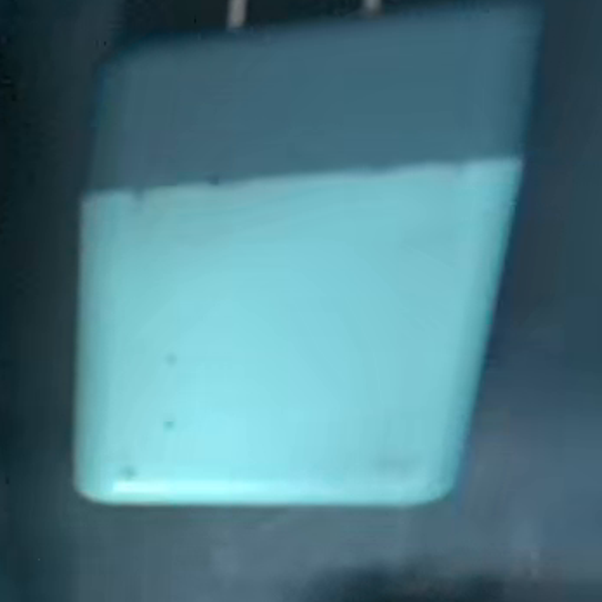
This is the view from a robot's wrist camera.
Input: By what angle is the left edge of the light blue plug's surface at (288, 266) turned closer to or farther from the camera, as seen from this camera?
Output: 5 deg closer to the camera
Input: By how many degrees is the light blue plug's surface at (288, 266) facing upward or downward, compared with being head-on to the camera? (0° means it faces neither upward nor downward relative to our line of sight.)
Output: 3 deg downward
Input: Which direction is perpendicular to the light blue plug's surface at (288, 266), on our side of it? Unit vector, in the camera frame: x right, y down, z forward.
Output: x=0.09, y=0.08, z=-0.99
